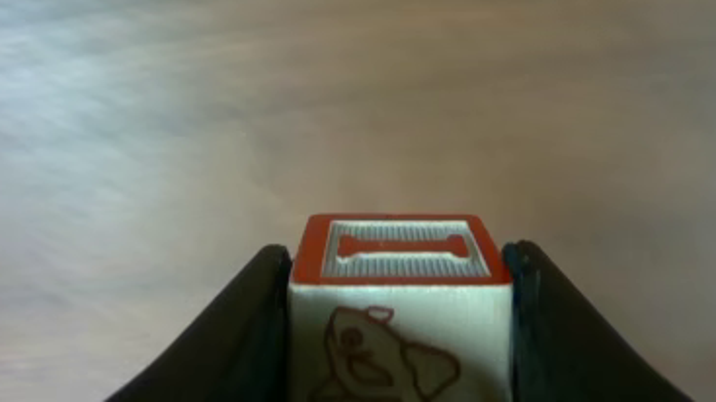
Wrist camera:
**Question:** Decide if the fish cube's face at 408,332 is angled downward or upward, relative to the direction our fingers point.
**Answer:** Up.

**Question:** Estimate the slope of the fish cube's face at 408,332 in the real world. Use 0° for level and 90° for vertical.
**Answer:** 7 deg.

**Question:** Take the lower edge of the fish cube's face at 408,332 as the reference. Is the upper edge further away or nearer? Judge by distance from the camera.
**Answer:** Nearer.

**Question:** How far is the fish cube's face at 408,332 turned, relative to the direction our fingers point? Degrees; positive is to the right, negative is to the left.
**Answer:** 3

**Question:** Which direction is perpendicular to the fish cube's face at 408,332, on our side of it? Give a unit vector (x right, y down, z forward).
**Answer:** x=-0.02, y=0.29, z=-0.96

